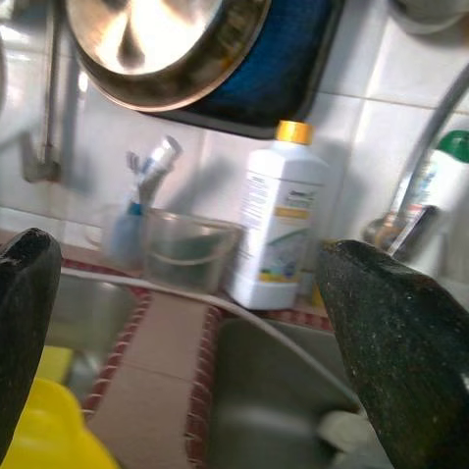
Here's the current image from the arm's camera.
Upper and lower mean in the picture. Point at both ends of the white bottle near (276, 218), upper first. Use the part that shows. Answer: (293, 122) and (259, 311)
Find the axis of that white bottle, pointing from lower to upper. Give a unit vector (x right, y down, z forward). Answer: [0.16, -0.97, -0.18]
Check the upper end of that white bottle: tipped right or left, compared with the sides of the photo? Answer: right
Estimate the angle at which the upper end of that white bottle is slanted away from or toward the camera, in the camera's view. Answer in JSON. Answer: {"direction": "toward", "degrees": 7}
